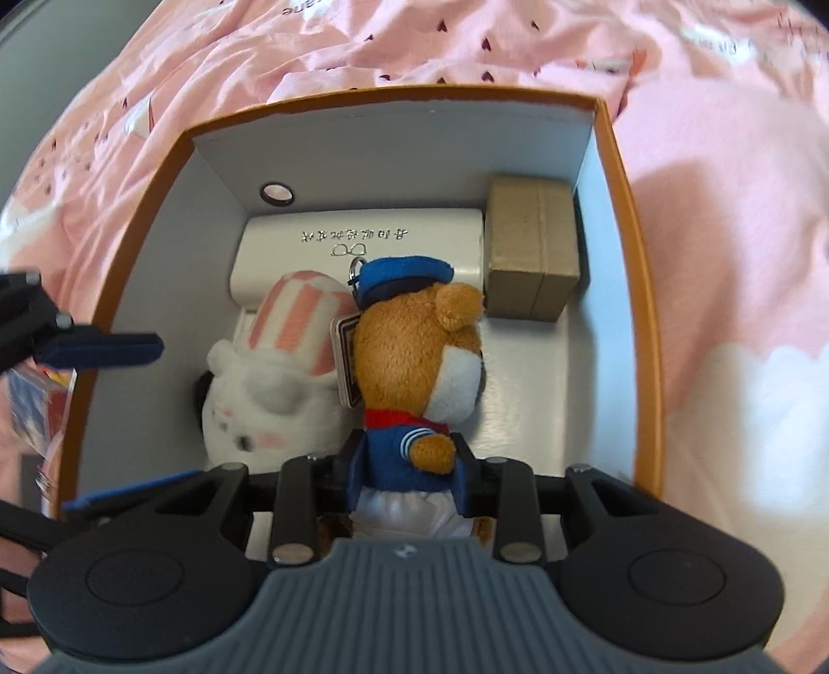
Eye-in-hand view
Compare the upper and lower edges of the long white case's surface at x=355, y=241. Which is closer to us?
lower
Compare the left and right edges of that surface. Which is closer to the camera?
right
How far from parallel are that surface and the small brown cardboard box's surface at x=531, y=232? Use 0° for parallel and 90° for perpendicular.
4 deg
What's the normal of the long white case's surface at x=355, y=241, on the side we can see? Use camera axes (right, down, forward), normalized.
x=-0.15, y=-0.27, z=-0.95
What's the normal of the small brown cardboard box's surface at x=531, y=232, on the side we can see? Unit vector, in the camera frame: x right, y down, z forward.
x=-0.20, y=-0.30, z=-0.93
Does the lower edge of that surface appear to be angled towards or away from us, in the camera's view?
towards
